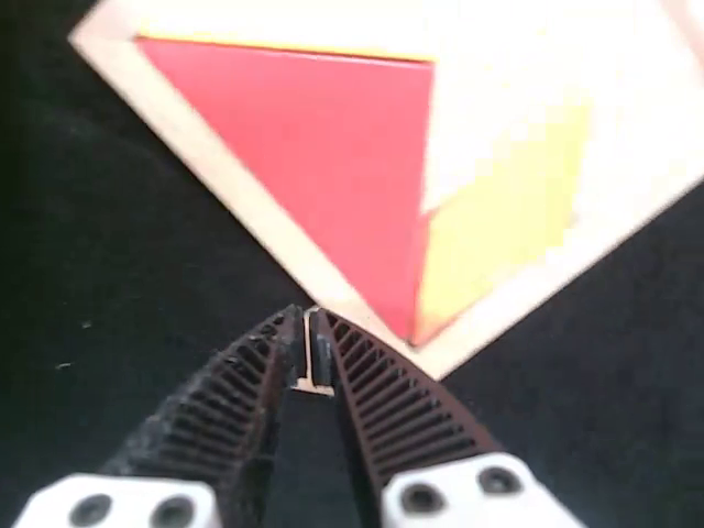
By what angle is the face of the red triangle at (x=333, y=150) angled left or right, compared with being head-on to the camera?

2° left.

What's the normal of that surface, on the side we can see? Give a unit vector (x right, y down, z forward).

(0.00, 0.27, -0.96)

